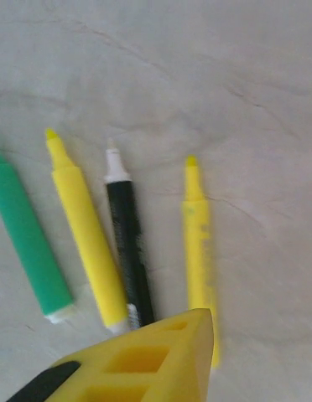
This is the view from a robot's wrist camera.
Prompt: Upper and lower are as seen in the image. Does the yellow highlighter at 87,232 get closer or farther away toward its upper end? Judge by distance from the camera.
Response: farther away

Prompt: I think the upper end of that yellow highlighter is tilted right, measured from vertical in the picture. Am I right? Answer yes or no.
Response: no

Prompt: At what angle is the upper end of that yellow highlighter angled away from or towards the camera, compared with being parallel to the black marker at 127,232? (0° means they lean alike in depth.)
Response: 3° away from the camera

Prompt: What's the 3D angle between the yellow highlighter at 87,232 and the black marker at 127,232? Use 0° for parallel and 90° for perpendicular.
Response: 9°

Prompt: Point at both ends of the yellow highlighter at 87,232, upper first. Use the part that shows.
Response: 50,128 and 122,332

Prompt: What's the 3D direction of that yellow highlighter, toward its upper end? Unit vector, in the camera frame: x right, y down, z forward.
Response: (-0.32, -0.93, 0.16)

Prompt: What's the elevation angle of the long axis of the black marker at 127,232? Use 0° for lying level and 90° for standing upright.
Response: 2°

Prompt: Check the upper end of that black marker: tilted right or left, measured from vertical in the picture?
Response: left

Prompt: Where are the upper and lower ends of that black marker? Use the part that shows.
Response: 110,140 and 144,326

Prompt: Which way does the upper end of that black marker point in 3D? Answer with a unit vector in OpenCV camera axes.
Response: (-0.17, -0.98, 0.13)

